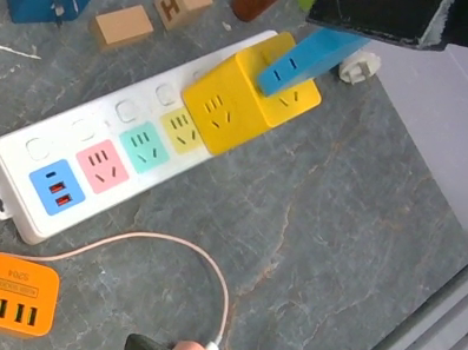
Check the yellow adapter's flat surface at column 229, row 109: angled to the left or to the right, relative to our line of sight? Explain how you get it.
Normal (right, down, forward): [-0.62, 0.37, -0.70]
Result: left
